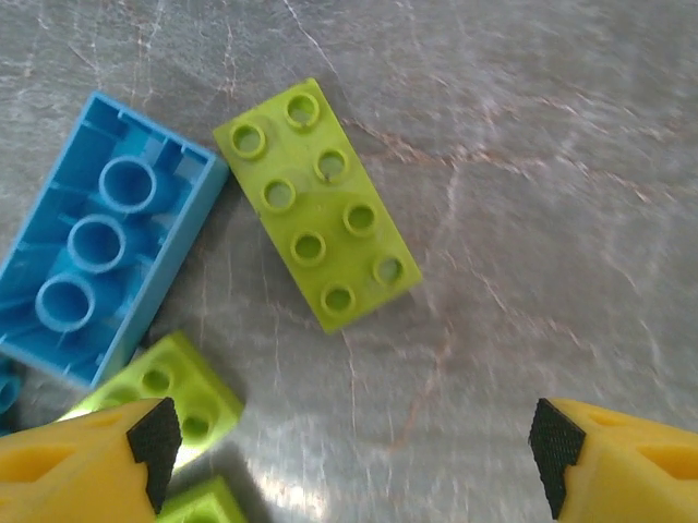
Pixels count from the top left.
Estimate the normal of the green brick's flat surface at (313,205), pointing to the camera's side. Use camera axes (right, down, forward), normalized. x=0.07, y=0.05, z=-1.00
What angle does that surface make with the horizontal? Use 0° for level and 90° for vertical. 1 degree
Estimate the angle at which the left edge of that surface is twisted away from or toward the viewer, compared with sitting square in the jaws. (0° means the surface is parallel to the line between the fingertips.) 5 degrees toward the viewer
